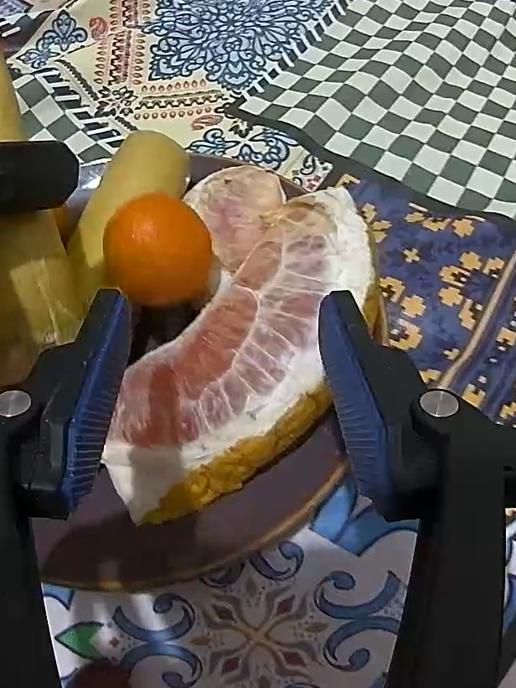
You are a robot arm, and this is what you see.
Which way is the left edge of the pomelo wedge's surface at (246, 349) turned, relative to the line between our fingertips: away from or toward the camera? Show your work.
Normal (right, down, forward): x=-0.32, y=-0.43, z=-0.84
Line between the fingertips: x=1.00, y=-0.01, z=0.08
Result: Away
